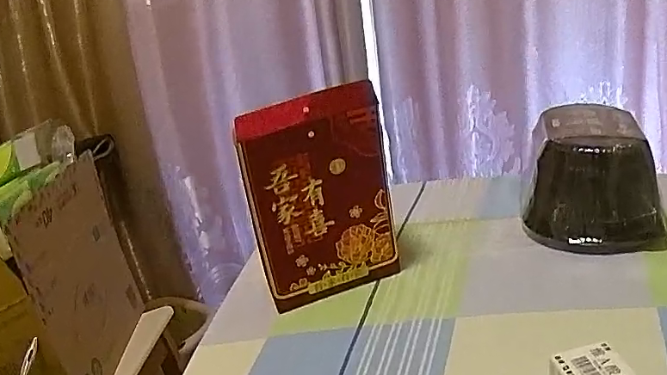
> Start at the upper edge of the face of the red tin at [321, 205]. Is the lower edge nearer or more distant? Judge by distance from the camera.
more distant
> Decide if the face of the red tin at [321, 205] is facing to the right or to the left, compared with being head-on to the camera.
right
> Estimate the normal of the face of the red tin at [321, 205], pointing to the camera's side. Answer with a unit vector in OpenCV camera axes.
[0.22, 0.27, -0.94]
